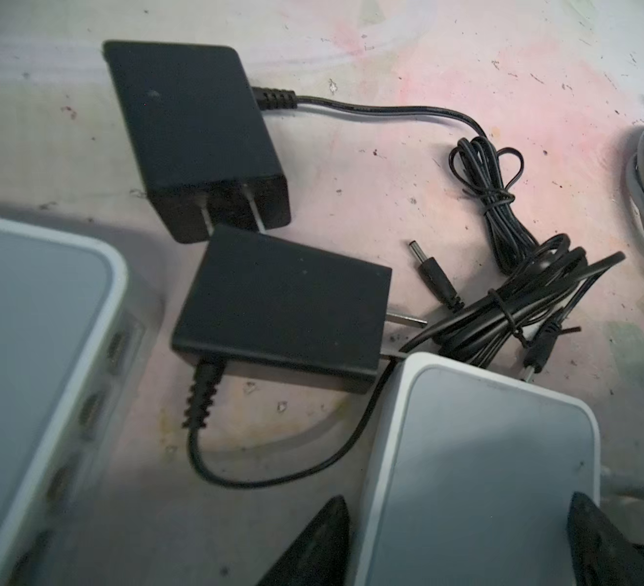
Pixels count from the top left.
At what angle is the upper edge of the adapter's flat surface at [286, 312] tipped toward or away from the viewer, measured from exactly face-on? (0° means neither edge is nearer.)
Away from the viewer by 20°
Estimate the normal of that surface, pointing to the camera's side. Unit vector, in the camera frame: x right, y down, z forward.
[0.02, -0.40, -0.92]
